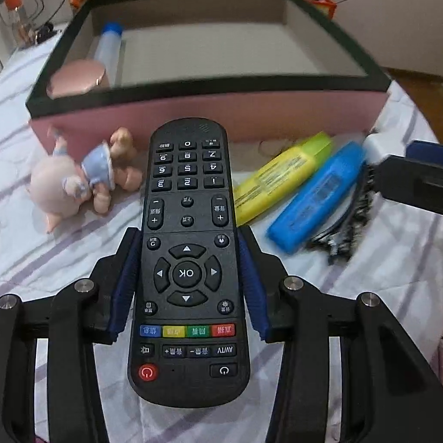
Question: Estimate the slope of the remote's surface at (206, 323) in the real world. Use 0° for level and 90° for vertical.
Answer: 7 deg

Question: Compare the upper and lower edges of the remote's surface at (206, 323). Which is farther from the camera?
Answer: Upper

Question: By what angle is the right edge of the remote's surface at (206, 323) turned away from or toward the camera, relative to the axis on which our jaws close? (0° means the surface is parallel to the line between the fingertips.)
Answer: 6 deg toward

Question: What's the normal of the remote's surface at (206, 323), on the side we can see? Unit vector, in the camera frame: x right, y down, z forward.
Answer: x=0.01, y=-0.51, z=-0.86

